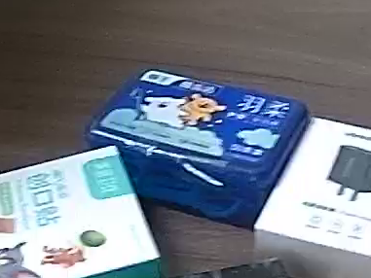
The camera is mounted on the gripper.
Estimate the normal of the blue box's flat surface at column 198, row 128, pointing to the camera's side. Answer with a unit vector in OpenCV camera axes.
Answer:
[-0.07, -0.78, -0.63]
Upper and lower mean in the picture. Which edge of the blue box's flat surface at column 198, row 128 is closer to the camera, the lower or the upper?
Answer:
Lower.
